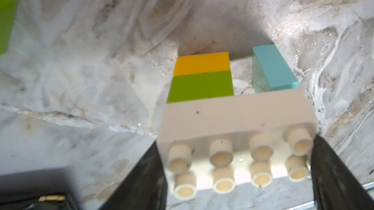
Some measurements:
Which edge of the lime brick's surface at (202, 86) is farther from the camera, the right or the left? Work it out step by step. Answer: Normal (right, down, forward): [-0.17, -0.71, -0.68]
Result: Left
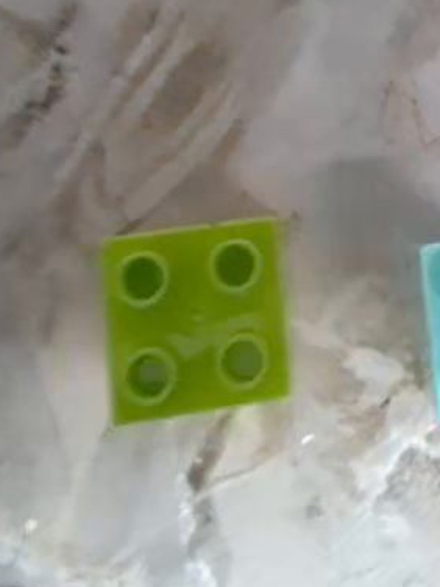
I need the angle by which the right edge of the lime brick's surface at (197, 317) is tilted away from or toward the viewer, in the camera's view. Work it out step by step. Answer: Normal (right, down, forward): [-0.10, 0.08, -0.99]
Result: 7 degrees toward
